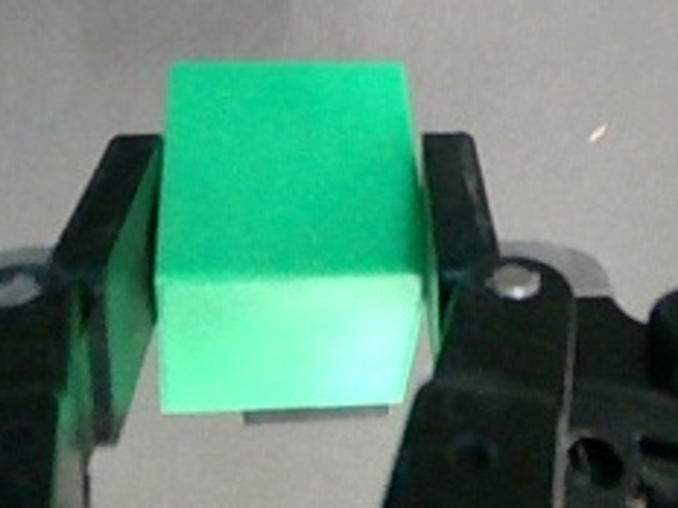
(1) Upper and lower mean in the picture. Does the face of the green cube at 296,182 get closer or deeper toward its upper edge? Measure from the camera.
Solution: deeper
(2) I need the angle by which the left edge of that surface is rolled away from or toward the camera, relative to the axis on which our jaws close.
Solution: toward the camera by 4°
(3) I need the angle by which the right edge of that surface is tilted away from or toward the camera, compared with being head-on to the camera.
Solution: away from the camera by 1°
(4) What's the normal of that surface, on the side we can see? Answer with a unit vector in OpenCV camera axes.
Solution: x=0.03, y=-0.58, z=-0.81
